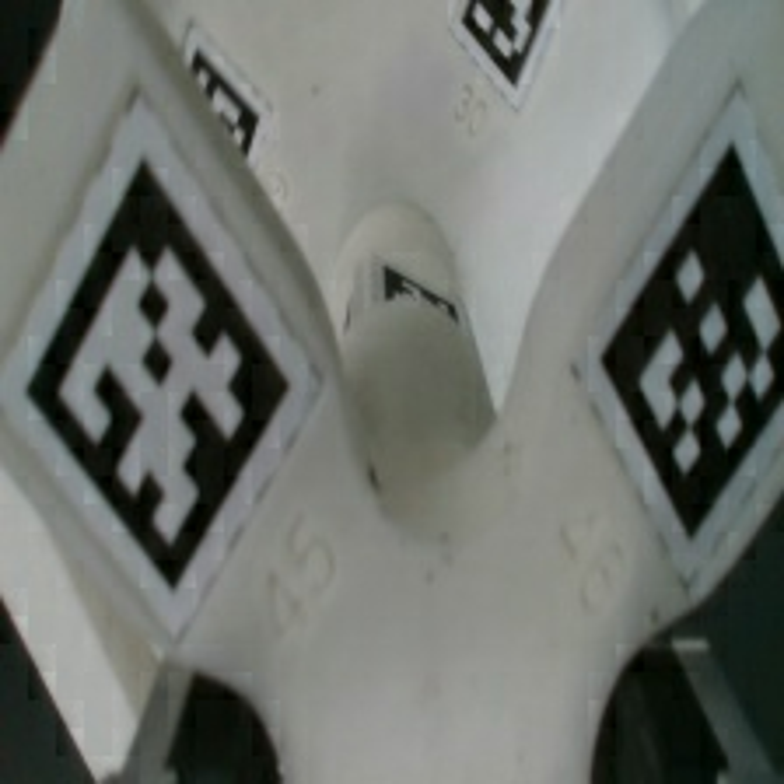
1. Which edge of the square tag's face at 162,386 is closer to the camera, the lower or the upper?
the upper edge
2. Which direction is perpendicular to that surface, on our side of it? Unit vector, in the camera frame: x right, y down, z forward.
(0.12, 0.38, -0.92)
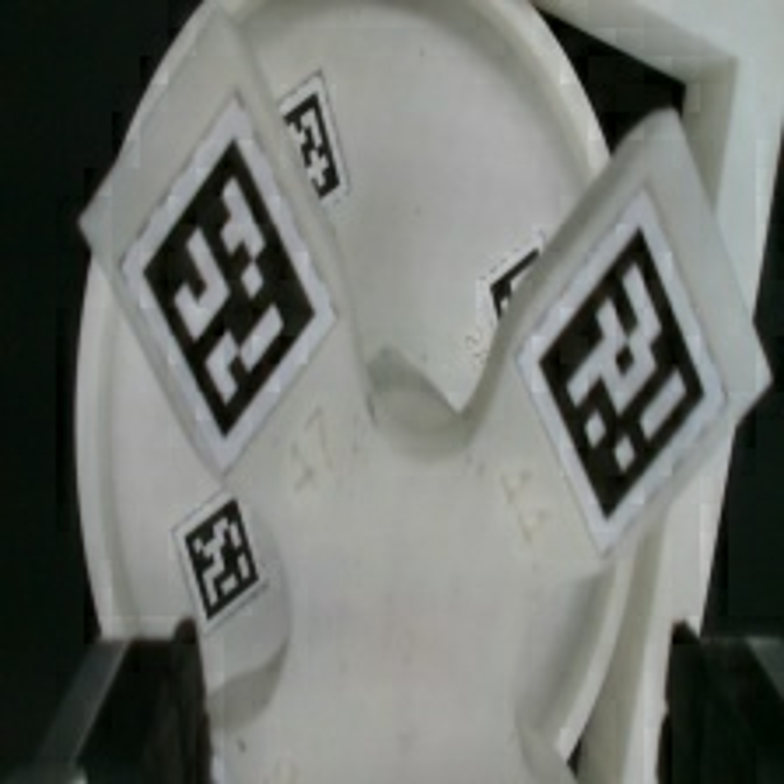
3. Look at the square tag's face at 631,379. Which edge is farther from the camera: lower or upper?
the lower edge
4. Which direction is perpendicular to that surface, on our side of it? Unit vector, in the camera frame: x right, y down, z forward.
(0.00, 0.22, -0.98)
